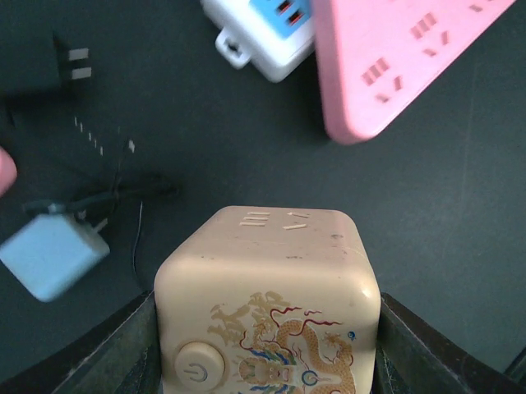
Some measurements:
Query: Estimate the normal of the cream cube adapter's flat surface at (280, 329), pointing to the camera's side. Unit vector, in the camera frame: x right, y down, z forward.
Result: (-0.10, 0.14, -0.99)
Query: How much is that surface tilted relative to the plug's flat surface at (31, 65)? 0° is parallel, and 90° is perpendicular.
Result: 15°
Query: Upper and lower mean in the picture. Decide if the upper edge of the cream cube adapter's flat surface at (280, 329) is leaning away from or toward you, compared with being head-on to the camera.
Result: Toward me
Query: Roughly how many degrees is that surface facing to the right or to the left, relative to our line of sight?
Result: 3° to the left
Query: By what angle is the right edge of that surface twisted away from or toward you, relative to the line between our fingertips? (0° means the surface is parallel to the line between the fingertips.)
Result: 5° toward me
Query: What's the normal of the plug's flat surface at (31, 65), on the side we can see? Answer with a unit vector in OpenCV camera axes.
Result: (0.08, -0.06, -1.00)
